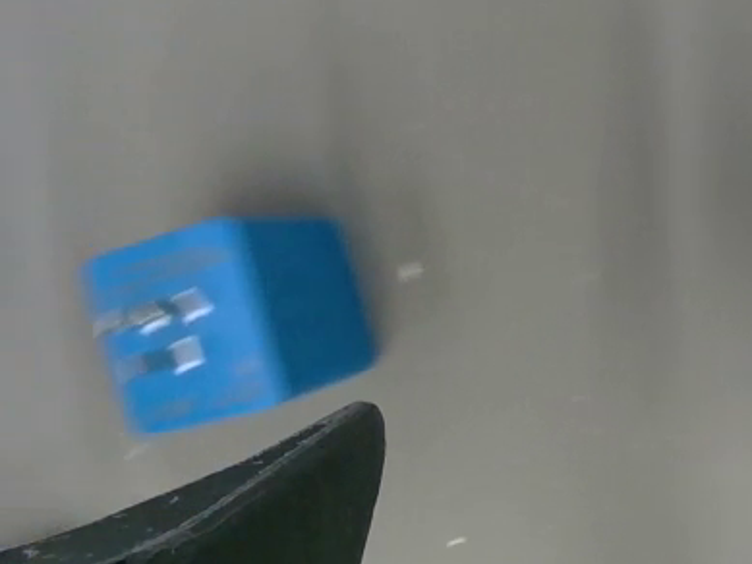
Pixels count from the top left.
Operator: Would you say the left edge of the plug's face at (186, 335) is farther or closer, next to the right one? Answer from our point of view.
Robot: farther
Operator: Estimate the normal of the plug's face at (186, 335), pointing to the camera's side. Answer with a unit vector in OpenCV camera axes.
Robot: (-0.49, 0.10, -0.87)
